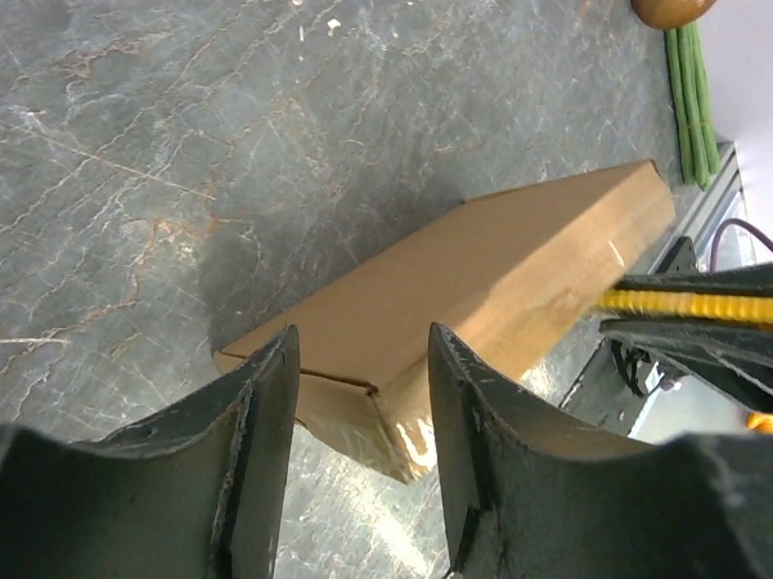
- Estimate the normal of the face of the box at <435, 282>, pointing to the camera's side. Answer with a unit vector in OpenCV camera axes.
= (-0.39, -0.88, -0.27)
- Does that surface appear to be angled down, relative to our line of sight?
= Nope.
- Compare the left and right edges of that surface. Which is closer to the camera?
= The right edge.
